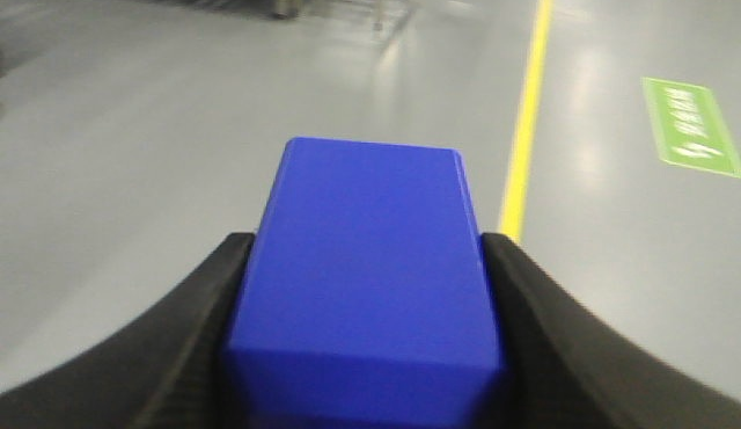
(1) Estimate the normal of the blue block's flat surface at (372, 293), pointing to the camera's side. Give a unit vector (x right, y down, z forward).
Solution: x=0.07, y=-0.81, z=-0.58
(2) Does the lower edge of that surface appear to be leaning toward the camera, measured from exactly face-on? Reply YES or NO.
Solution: YES
